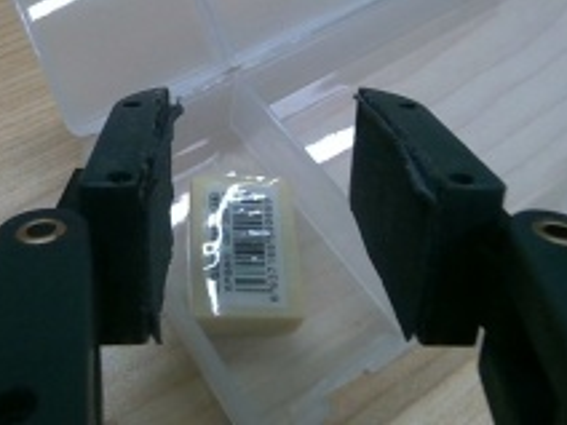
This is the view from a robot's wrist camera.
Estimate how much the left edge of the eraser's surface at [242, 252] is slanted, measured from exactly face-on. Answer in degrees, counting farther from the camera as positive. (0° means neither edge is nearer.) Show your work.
Normal (right, down, forward): [0.16, -0.41, -0.90]
Result: -6
